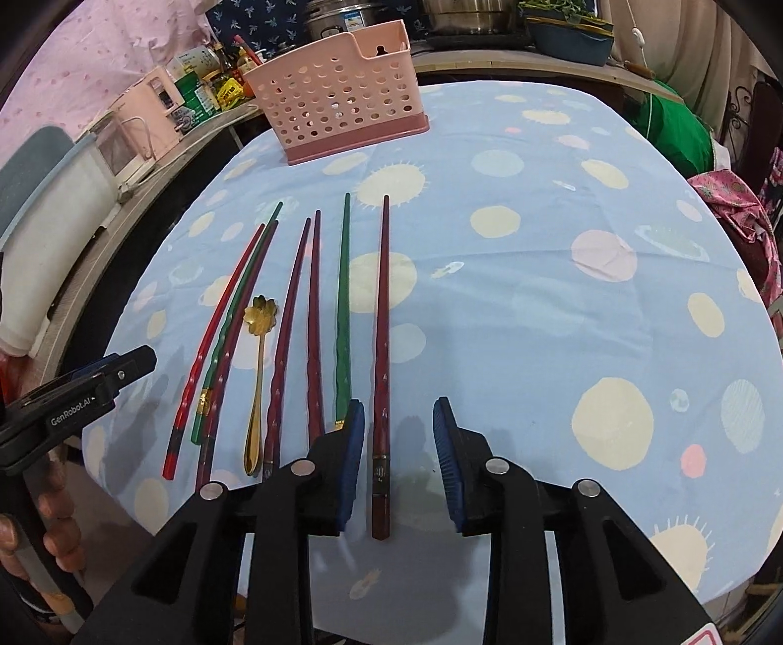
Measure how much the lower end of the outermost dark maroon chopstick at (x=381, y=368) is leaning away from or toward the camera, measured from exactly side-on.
35 degrees toward the camera
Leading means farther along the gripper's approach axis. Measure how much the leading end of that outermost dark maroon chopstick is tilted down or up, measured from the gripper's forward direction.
44 degrees up
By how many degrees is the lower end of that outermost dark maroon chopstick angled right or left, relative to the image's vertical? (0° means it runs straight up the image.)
1 degree left
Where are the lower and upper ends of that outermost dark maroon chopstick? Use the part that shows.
(x=381, y=540) and (x=386, y=195)
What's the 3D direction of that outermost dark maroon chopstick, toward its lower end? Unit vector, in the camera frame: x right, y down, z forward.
(0.00, 0.84, -0.55)
